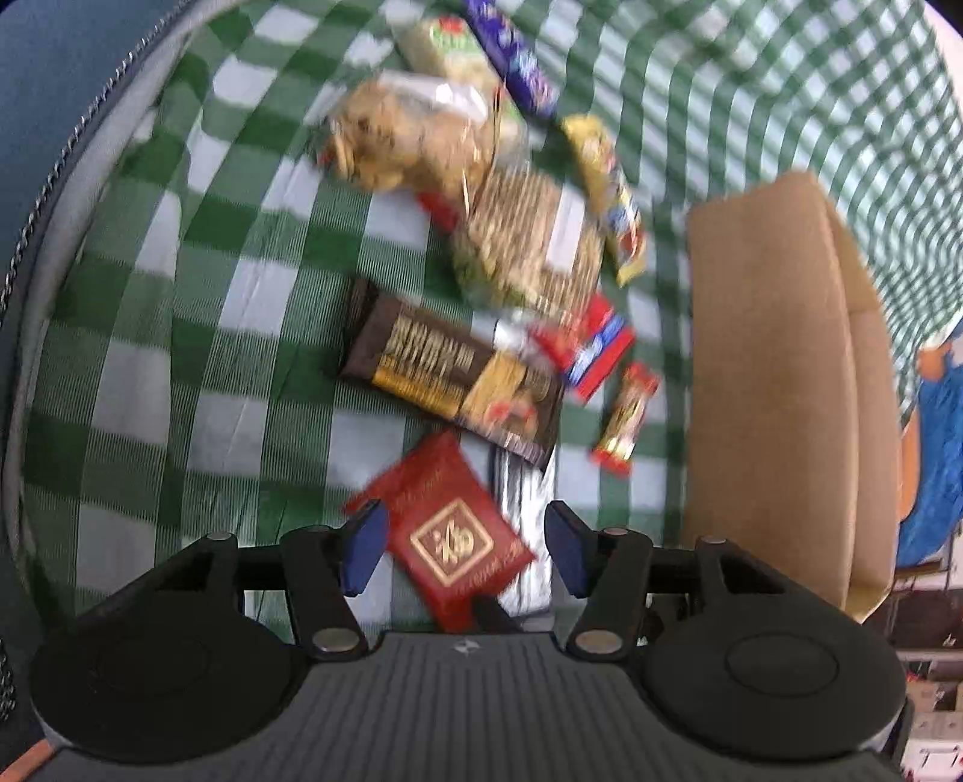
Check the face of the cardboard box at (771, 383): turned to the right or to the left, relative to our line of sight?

left

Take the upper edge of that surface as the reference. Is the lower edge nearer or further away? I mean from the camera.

nearer

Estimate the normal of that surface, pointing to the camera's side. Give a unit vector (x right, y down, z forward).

x=-0.85, y=-0.24, z=-0.47

